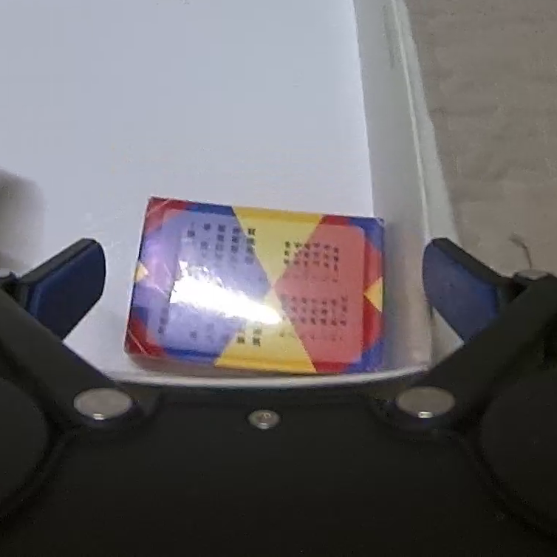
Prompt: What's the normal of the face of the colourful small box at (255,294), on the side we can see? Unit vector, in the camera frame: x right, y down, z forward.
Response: (0.08, -0.24, -0.97)

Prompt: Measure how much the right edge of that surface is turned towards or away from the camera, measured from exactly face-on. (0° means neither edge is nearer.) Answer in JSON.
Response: {"direction": "away", "degrees": 2}

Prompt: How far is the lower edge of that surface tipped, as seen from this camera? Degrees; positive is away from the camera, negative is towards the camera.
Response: -12

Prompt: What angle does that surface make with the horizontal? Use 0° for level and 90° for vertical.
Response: 2 degrees.

